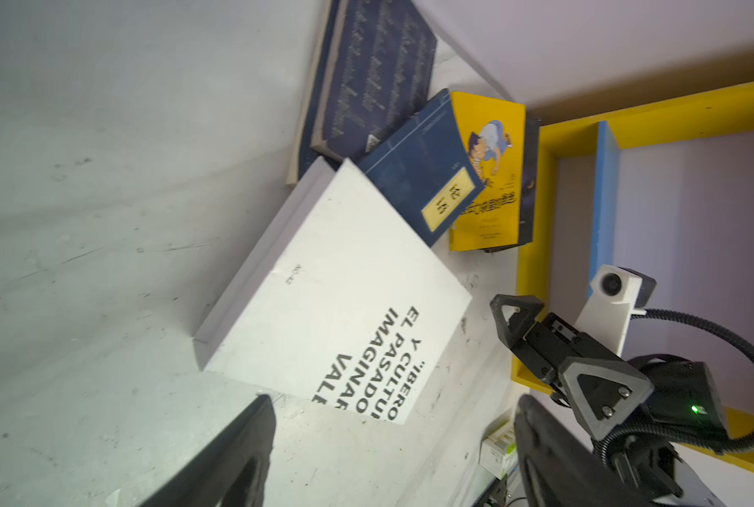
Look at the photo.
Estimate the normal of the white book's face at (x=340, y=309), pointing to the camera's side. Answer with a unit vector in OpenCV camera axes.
x=0.58, y=0.25, z=-0.78
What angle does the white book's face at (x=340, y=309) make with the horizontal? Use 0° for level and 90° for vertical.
12°
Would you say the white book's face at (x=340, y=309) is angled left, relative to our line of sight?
No
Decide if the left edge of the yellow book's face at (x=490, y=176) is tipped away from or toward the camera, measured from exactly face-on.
Toward
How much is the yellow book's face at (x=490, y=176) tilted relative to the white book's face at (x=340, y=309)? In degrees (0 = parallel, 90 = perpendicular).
14°
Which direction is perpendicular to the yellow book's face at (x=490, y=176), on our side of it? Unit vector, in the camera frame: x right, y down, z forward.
x=0.42, y=0.12, z=-0.90
